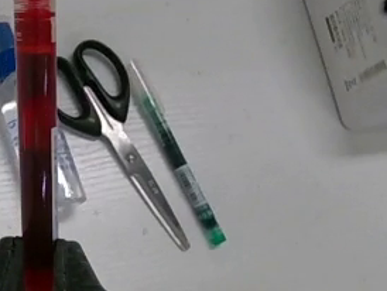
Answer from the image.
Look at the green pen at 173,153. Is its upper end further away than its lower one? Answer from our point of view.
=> yes
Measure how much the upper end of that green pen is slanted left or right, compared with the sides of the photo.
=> left by 27 degrees
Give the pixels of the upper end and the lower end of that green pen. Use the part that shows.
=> 127,62 and 219,245
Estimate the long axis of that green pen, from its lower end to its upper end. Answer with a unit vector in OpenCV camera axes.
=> (-0.45, -0.88, 0.15)
